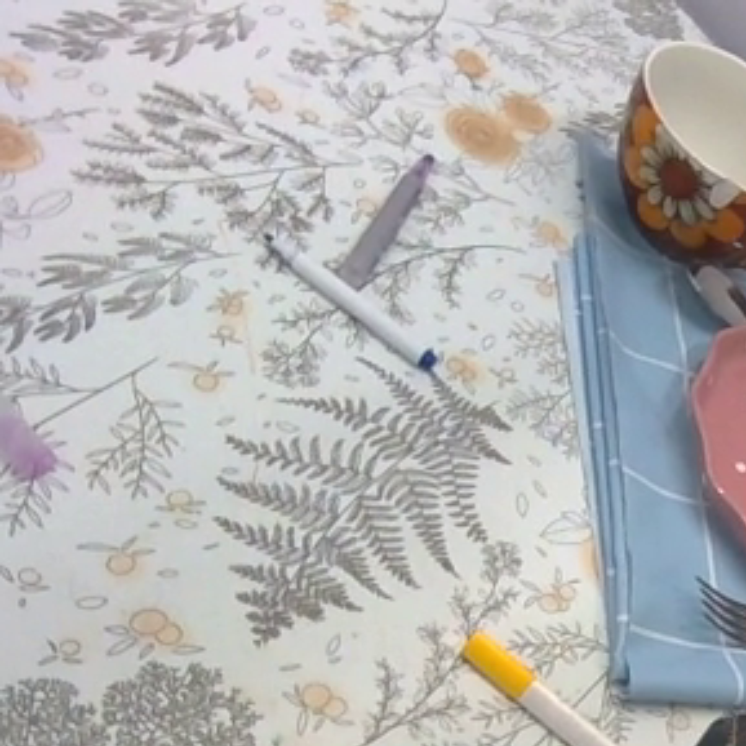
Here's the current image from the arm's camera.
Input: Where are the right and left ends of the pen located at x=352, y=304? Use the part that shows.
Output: x=433, y=367 and x=265, y=234
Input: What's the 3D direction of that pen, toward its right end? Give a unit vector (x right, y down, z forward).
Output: x=0.76, y=0.61, z=-0.25
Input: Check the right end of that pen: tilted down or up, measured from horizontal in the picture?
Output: down
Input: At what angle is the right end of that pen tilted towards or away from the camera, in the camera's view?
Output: 17° towards
